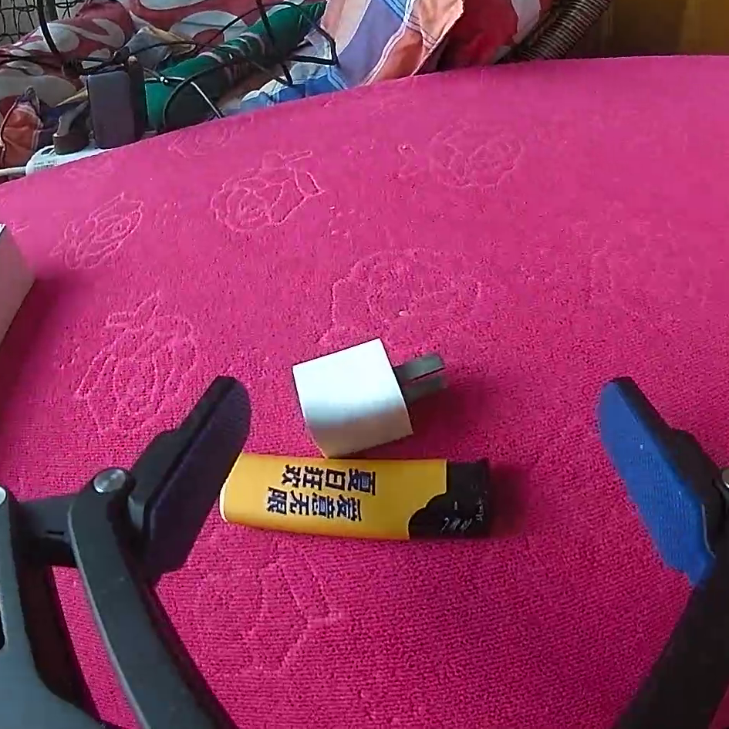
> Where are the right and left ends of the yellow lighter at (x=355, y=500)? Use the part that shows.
(x=490, y=500) and (x=220, y=486)
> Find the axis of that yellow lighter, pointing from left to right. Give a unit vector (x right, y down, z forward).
x=0.98, y=-0.01, z=-0.20
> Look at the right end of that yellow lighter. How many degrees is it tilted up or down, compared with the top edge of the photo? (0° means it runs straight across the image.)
3 degrees down
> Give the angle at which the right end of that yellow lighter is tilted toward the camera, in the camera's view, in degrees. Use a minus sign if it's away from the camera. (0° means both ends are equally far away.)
14
